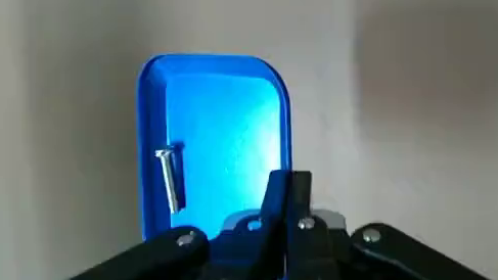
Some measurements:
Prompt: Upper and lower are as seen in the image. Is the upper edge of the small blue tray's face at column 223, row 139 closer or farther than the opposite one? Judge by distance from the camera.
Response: Closer

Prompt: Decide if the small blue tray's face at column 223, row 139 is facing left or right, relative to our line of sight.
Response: Left

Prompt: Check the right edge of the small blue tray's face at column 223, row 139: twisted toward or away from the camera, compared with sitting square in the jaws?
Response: Toward

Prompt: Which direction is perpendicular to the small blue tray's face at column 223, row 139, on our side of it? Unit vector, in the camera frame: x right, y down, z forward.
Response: (-0.46, 0.24, -0.86)

